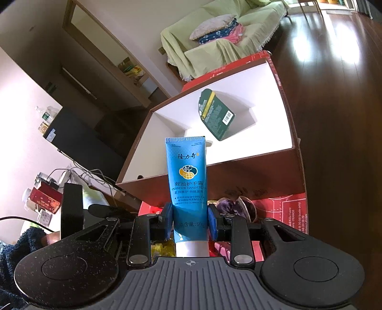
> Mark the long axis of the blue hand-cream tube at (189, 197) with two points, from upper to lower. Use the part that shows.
(185, 136) and (193, 257)
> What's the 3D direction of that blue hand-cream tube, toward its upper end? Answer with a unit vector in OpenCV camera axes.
x=-0.05, y=-1.00, z=-0.07
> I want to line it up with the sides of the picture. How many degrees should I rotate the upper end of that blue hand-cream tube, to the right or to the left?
turn it 3 deg right
